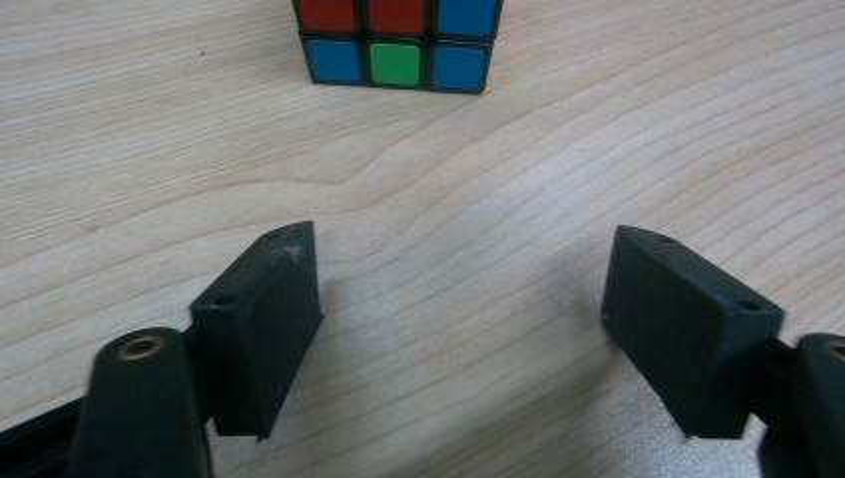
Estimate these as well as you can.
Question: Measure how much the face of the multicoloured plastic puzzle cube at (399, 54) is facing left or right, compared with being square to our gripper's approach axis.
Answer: Left by 7°.

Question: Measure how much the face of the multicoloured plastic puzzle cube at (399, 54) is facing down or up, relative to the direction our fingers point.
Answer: Down by 44°.

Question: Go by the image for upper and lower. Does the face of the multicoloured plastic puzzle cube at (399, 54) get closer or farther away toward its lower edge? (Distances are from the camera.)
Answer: Farther away.

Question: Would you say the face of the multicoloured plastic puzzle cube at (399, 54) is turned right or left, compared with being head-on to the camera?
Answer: Left.

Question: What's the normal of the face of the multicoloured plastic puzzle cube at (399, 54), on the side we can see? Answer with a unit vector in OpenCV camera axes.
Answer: (-0.09, 0.87, -0.48)

